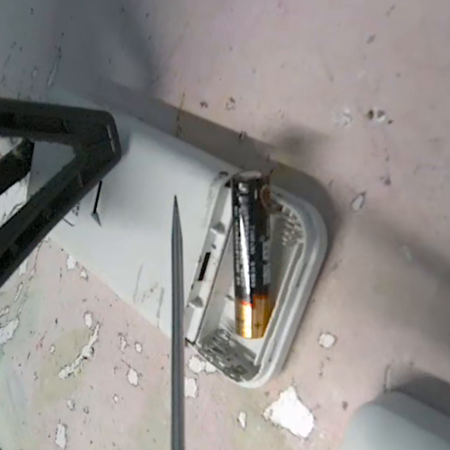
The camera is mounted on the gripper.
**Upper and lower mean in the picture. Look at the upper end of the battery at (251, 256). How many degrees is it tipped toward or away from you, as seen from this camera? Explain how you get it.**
Ends: upper (249, 171); lower (253, 339)
Axis, lower to upper (right, down, forward): [-0.04, -1.00, -0.07]
Result: toward me by 7°

